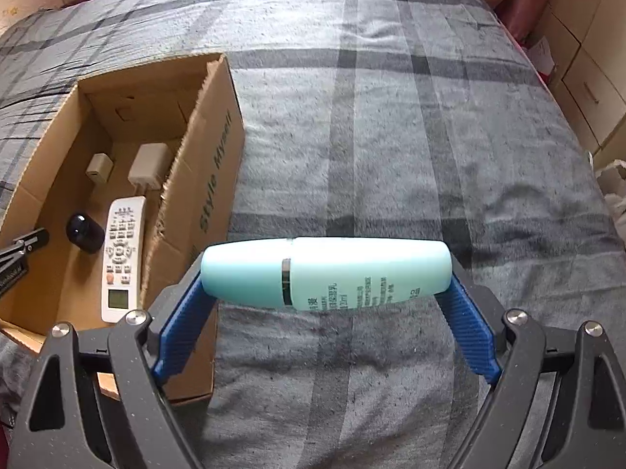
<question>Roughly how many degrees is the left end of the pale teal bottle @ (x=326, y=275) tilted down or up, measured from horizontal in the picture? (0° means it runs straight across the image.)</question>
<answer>down by 1 degree</answer>
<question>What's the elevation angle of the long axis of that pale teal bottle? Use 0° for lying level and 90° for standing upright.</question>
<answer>1 degree</answer>
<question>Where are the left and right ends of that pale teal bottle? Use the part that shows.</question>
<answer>(x=200, y=272) and (x=452, y=266)</answer>
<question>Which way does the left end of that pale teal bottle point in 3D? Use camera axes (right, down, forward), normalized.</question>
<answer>x=-1.00, y=0.02, z=0.03</answer>
